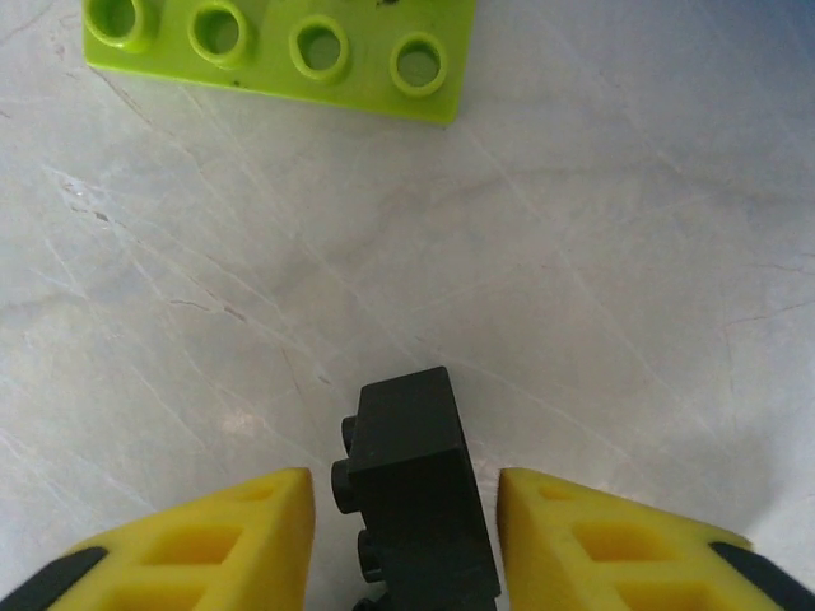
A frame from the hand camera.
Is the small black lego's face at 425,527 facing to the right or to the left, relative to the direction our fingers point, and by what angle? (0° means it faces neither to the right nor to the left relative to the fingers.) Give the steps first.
Normal (right, down, forward): [-0.02, 0.29, -0.96]
Fingers: [-0.02, -0.44, 0.90]
Result: 2 degrees to the left
